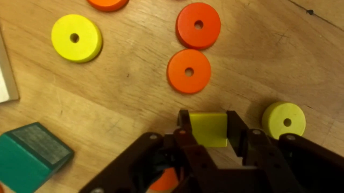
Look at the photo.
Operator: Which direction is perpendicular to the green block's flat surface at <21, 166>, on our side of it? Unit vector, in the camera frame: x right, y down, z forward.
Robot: x=0.08, y=0.06, z=-0.99
